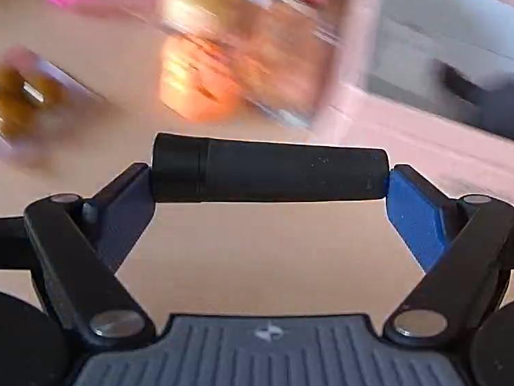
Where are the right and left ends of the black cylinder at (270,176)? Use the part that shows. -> (389,180) and (151,167)
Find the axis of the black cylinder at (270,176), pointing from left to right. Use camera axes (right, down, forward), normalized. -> (1.00, 0.06, 0.06)
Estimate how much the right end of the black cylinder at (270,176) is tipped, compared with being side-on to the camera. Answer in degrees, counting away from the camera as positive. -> 5
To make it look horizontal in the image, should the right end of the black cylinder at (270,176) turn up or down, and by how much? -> Turn it 3 degrees up.
